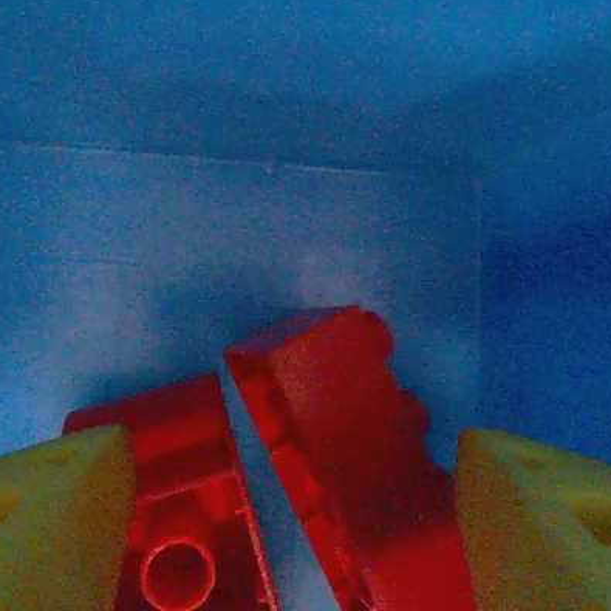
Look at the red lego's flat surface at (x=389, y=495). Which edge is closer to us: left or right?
the left edge
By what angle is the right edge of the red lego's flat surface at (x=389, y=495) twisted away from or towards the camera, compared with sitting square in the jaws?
11° away from the camera
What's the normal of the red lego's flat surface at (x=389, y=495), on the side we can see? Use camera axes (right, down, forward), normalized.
[0.20, -0.12, -0.97]
